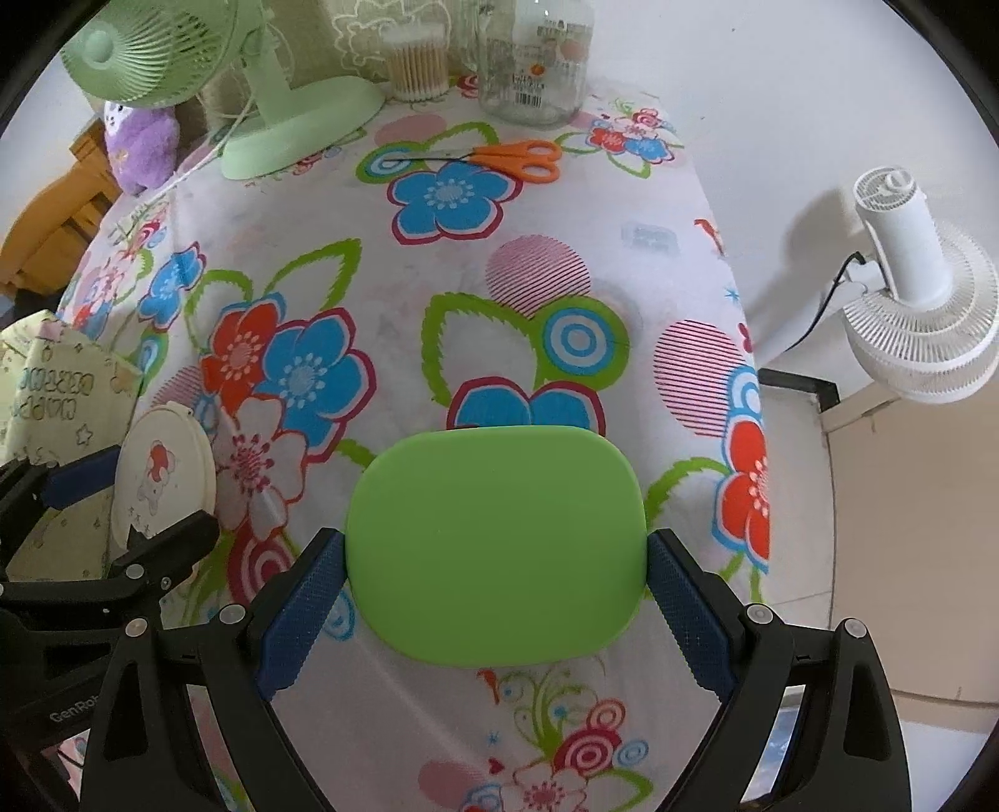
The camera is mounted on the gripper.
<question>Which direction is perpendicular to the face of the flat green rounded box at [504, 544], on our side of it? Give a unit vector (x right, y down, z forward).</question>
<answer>x=0.00, y=-0.28, z=-0.96</answer>
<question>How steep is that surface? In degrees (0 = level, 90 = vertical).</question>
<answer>3°</answer>
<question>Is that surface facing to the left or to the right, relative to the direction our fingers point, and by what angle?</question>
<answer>left by 1°</answer>
